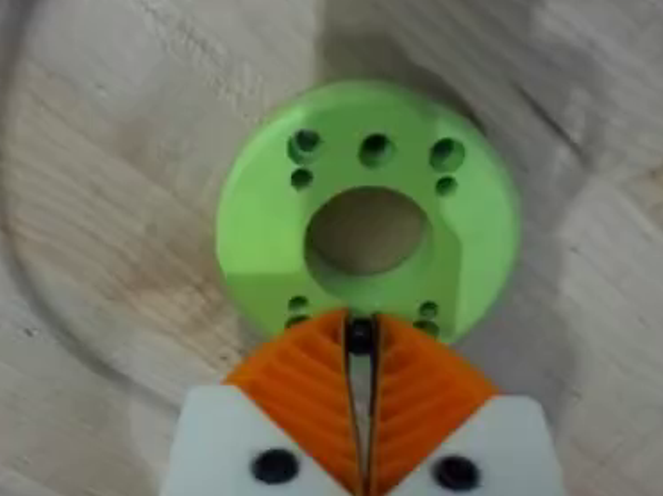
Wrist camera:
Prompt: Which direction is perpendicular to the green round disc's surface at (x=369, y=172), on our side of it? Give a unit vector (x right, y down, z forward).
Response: [0.01, 0.42, -0.91]

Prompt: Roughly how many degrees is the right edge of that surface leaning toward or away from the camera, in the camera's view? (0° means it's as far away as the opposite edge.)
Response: 3 degrees away

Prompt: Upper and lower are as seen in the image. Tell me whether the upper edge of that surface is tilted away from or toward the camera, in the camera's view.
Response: Toward

